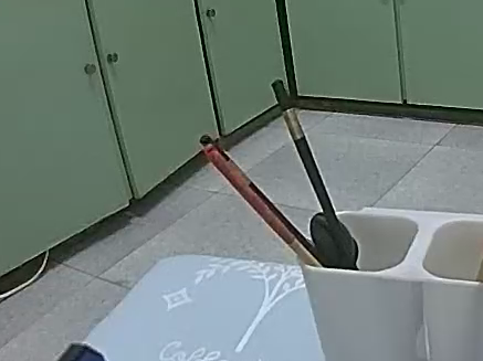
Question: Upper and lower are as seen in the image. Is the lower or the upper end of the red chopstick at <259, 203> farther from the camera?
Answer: lower

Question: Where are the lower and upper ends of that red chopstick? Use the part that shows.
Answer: <318, 266> and <200, 138>

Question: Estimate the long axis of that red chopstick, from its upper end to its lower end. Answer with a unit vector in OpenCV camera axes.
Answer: (0.60, 0.65, 0.46)

